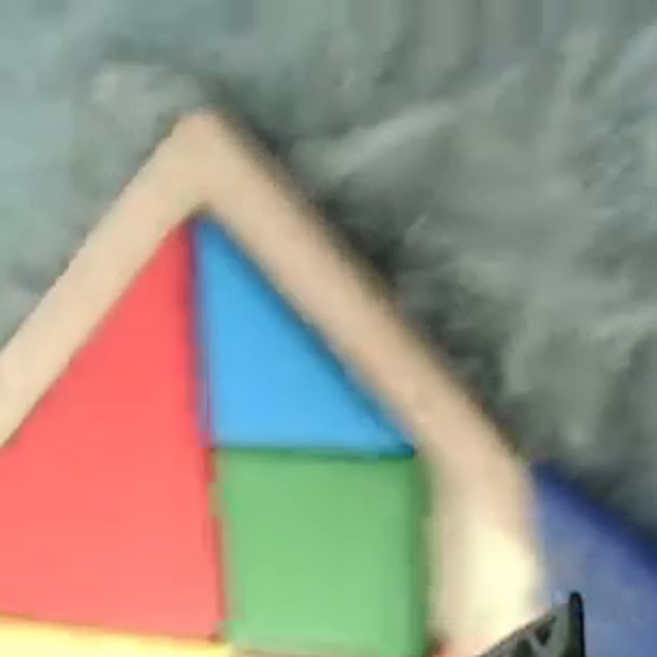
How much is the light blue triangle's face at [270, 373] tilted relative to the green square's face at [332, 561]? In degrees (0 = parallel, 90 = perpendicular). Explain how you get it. Normal (right, down, forward): (-0.45, 0.06, -0.89)
Other normal: (-0.47, 0.09, -0.88)
Result: 2°
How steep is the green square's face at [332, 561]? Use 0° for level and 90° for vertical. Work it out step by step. Normal (right, down, forward): (-0.47, 0.09, -0.88)
Up: (-0.48, 0.11, -0.87)
Result: 1°
